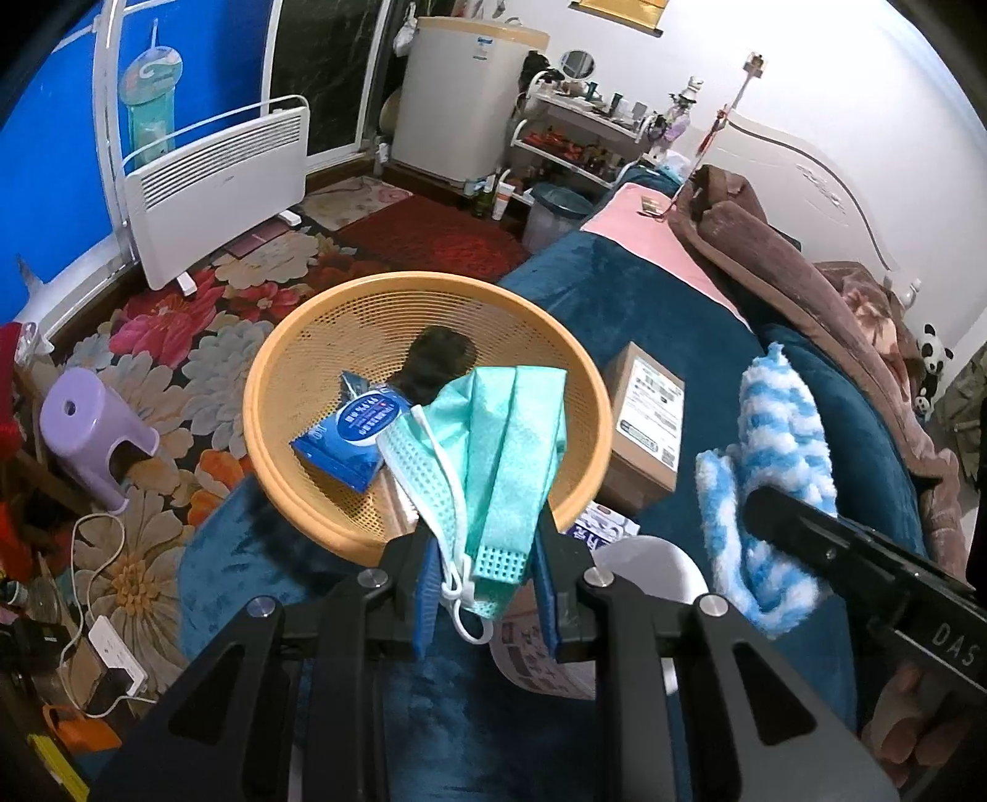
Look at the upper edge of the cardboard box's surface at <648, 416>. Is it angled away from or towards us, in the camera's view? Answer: away
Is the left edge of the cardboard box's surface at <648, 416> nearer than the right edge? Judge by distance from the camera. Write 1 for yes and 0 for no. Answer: 1
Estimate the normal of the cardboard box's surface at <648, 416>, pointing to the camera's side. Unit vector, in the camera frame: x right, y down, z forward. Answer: [0.36, -0.57, -0.74]
